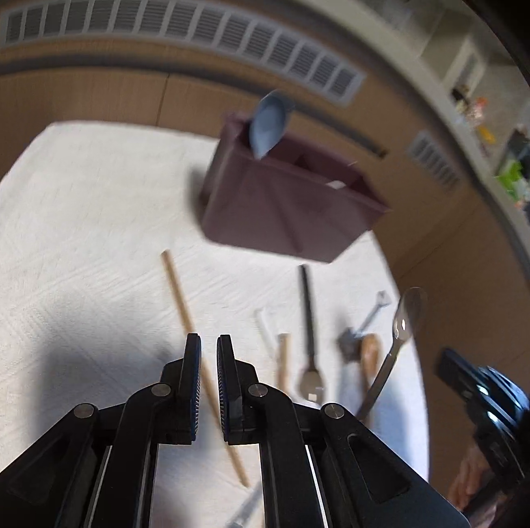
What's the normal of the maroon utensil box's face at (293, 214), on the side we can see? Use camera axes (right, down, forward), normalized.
x=0.16, y=0.83, z=-0.53
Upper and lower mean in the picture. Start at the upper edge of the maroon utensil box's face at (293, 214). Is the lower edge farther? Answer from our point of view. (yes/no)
yes
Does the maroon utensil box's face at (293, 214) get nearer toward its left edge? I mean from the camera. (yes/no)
yes
